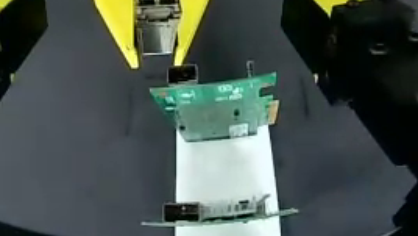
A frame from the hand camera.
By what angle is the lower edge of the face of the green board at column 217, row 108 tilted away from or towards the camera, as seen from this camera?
70 degrees away.
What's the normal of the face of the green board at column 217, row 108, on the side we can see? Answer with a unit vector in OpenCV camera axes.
x=0.07, y=0.95, z=-0.32
